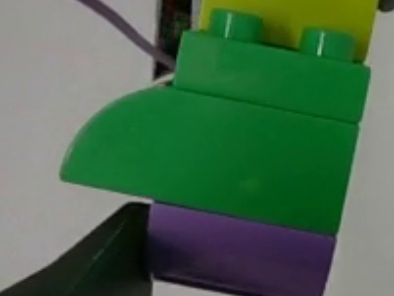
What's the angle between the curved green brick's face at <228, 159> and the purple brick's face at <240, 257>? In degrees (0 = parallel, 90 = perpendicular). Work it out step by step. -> Normal (right, down, forward): [-0.16, 0.15, -0.98]
Other normal: [-0.22, 0.47, -0.86]
Result: 20°
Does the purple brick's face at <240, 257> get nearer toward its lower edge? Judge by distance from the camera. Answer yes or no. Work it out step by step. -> Normal (right, down, forward): [-0.22, 0.47, -0.86]
Result: No
